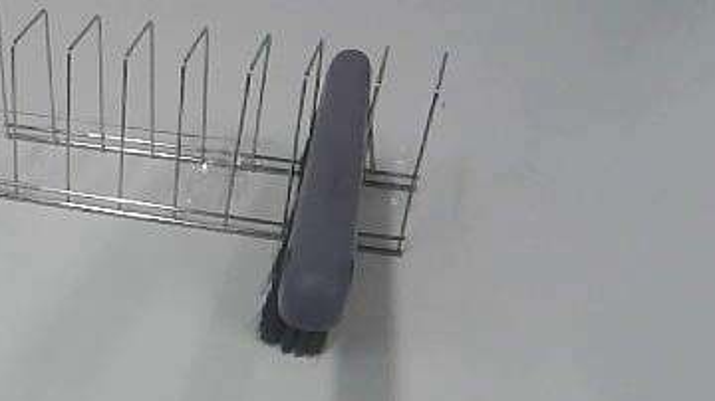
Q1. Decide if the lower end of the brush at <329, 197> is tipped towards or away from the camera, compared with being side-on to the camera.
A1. towards

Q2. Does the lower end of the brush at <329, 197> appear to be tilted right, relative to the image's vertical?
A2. no

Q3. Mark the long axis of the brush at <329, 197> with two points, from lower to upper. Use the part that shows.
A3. <307, 333> and <354, 50>

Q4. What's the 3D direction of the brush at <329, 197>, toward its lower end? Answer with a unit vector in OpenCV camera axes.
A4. (-0.04, 0.43, -0.90)

